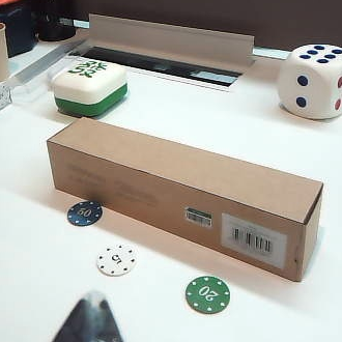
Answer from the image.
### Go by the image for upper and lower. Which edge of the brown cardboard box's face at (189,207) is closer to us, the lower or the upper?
Upper

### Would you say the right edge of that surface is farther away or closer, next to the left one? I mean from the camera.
Closer

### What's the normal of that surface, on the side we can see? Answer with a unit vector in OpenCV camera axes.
(-0.50, 0.49, -0.72)

